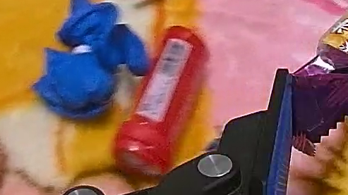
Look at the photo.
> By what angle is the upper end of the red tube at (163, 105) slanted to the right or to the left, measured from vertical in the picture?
right by 22 degrees
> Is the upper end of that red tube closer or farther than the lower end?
farther
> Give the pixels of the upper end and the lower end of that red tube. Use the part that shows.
(194, 31) and (135, 178)
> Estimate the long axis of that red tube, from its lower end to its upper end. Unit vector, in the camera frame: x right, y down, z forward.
(0.32, -0.78, 0.54)
